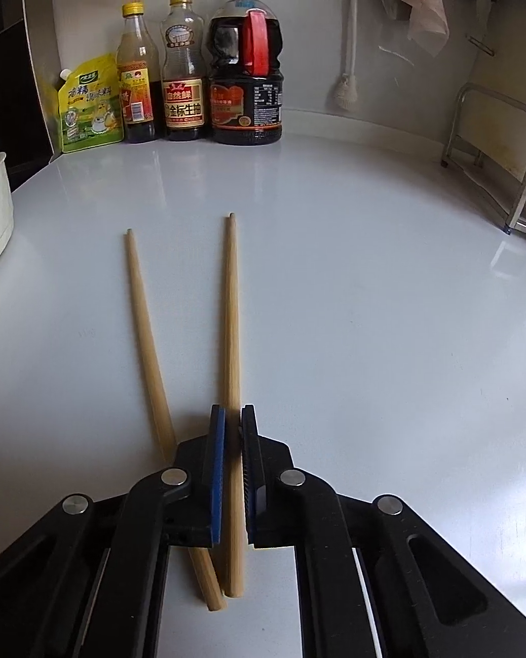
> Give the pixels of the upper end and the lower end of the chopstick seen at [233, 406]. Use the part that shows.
[229, 213] and [235, 597]
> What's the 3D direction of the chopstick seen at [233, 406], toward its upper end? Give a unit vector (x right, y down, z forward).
[-0.07, -0.78, 0.62]
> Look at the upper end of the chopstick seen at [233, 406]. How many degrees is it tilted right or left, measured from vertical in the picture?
1 degree left
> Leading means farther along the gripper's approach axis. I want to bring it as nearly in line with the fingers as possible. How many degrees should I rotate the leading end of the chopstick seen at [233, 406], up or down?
turn it 39 degrees down
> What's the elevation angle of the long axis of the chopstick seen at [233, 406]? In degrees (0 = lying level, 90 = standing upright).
1 degree
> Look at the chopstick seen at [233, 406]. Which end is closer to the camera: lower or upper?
lower
